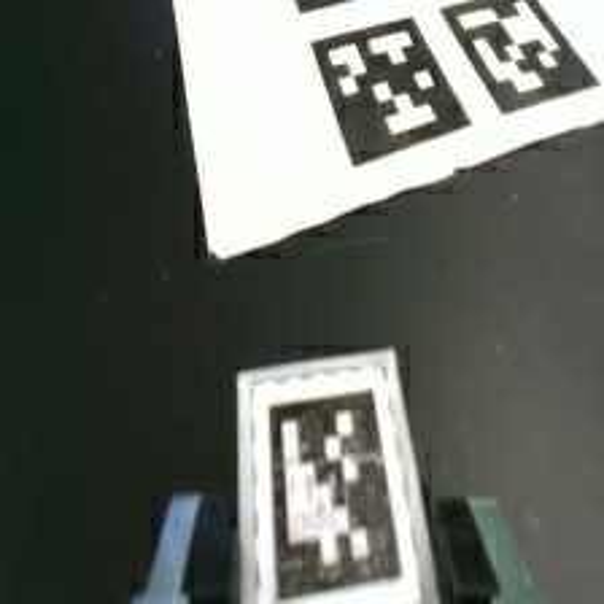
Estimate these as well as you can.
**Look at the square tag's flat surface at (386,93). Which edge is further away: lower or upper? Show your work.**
Normal (right, down, forward): [0.01, -0.66, -0.75]
Result: upper

